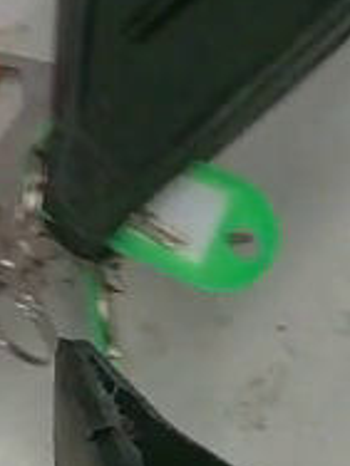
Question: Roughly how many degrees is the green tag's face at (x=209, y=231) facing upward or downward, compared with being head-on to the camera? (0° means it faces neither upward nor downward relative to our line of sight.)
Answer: upward by 15°

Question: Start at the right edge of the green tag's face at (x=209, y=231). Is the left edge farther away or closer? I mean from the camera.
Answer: closer

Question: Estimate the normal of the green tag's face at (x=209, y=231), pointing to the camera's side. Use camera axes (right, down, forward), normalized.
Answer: (0.20, -0.24, -0.95)

